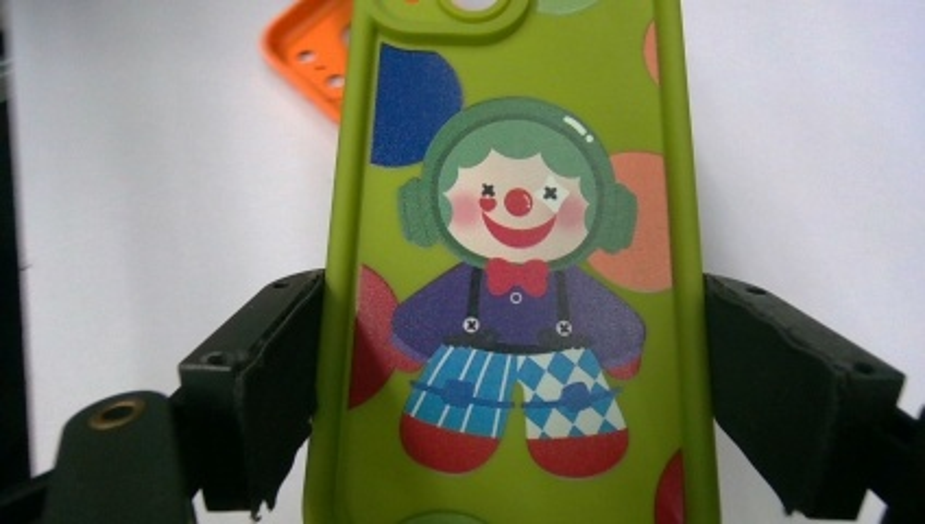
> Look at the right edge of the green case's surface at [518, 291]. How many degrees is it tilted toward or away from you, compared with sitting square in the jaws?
0 deg
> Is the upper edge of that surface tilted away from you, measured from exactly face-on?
yes
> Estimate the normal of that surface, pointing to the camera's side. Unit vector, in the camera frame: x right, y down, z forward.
[0.00, -0.24, -0.97]
